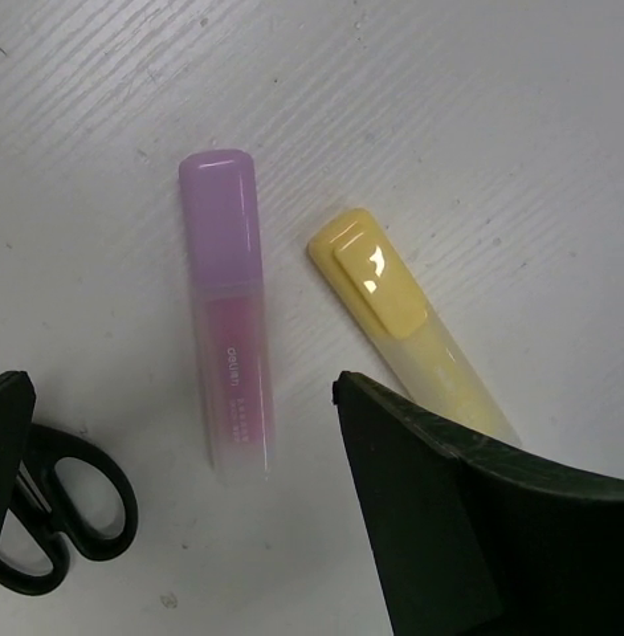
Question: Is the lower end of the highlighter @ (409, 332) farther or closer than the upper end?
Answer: Farther.

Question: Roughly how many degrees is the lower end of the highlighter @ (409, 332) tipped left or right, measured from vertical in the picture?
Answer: 37° right.

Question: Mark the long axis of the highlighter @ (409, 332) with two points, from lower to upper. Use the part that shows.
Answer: (499, 454) and (328, 224)

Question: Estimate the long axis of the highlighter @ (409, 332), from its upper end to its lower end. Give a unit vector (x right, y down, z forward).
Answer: (0.57, 0.71, 0.42)

